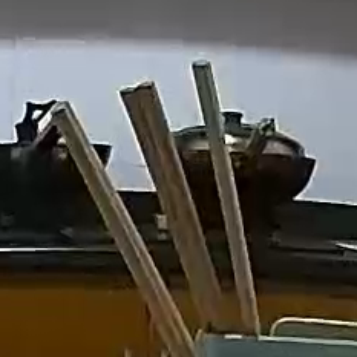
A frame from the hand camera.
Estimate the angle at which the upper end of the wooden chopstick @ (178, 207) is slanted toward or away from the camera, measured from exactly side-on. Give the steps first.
Ends: upper (136, 85); lower (218, 332)
Axis, lower to upper (right, down, forward): (-0.28, -0.90, -0.34)
Result: toward by 22°

